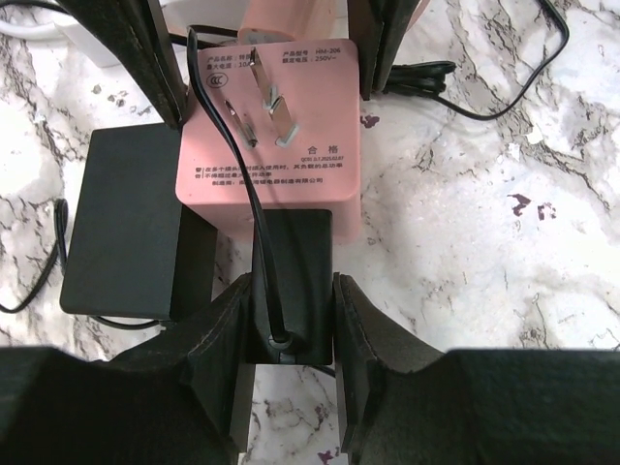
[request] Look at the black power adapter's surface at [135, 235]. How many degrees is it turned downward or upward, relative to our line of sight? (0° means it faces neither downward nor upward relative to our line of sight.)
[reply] 16° upward
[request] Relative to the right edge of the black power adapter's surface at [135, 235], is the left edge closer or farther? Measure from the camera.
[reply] farther
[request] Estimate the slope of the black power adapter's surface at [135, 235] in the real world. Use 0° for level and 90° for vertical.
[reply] 1°
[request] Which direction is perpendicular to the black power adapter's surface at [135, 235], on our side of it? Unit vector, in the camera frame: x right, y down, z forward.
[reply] [-0.15, -0.24, -0.96]
